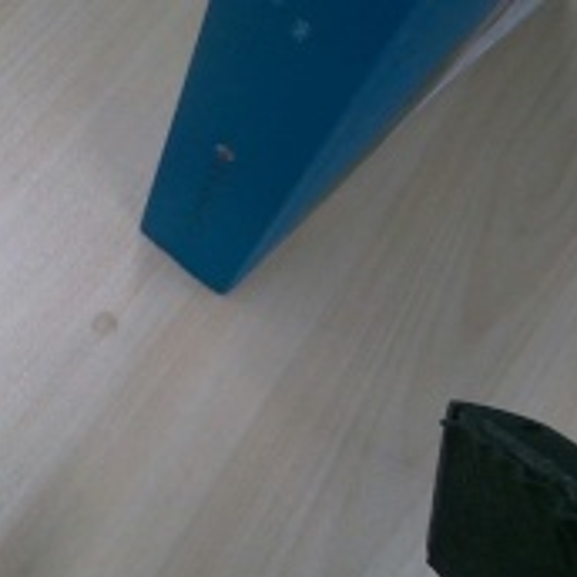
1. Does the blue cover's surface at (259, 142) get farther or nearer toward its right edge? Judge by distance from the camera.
Nearer
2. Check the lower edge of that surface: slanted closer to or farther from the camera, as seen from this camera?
Farther from the camera
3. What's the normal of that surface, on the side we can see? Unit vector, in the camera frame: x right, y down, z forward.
(-0.50, 0.68, -0.53)
